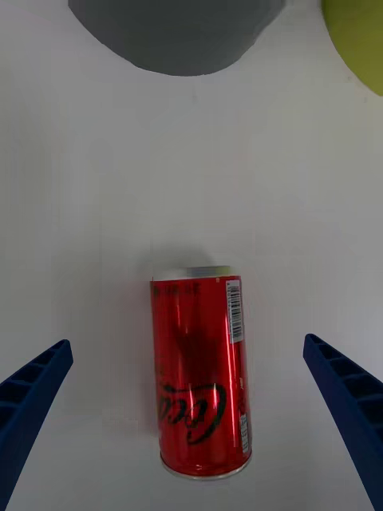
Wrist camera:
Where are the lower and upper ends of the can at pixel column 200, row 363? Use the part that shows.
column 211, row 478 and column 192, row 268

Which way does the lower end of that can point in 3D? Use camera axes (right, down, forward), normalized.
x=0.09, y=0.99, z=-0.08

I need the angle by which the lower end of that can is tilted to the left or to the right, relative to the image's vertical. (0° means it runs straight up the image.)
To the right by 5°

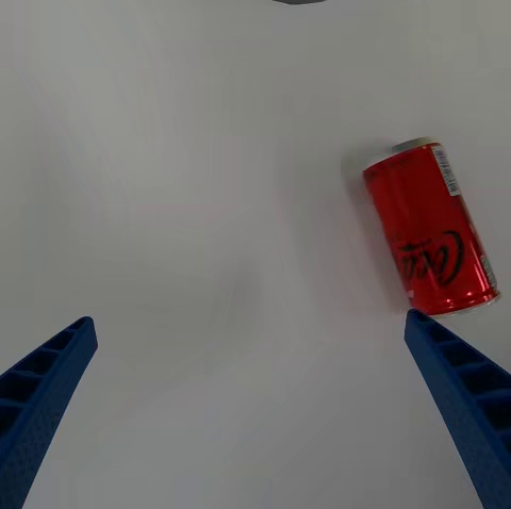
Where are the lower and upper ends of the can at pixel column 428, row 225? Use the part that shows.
column 458, row 311 and column 398, row 144

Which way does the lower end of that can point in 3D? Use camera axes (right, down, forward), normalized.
x=0.28, y=0.96, z=-0.06

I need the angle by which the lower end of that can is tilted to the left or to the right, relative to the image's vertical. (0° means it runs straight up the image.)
To the right by 20°

